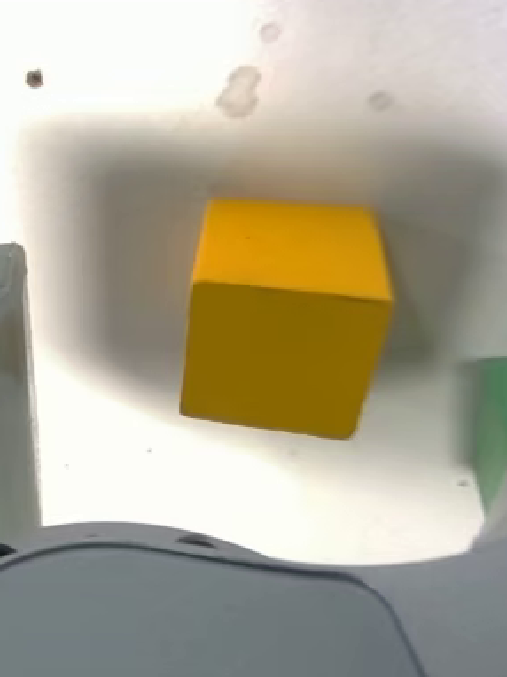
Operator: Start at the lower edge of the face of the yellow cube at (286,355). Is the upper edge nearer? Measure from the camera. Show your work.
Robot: Normal (right, down, forward): x=-0.04, y=0.56, z=-0.82
Result: Yes.
